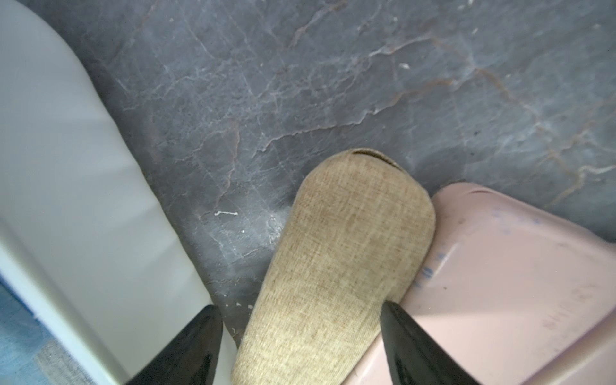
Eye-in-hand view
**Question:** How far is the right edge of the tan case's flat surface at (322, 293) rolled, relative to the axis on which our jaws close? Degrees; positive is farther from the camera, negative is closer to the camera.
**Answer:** -9

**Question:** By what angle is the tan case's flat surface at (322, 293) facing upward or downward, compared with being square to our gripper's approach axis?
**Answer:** 8 degrees up.

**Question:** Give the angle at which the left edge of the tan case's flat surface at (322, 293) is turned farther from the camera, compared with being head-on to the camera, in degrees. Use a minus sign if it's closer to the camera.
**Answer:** 7

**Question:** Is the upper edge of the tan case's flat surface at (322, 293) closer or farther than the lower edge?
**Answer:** Closer.

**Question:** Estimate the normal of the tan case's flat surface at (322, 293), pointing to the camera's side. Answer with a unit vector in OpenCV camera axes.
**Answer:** x=-0.14, y=0.30, z=-0.94

